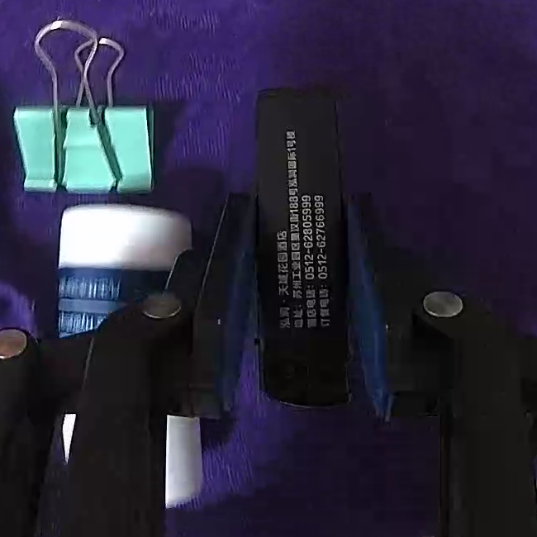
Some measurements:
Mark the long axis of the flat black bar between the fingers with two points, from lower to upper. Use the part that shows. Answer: (305, 408) and (295, 87)
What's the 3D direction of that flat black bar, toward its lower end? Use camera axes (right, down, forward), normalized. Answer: [0.01, 1.00, -0.05]
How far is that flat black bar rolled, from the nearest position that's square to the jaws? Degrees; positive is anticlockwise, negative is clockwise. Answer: 2
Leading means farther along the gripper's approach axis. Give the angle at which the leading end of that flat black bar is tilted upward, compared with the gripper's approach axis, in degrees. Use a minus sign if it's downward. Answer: 50
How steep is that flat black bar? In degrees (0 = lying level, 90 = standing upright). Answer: 3°
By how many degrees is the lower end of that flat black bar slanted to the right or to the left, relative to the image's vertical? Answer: 2° to the right
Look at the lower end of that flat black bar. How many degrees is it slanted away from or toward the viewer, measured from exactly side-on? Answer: 6° toward the viewer
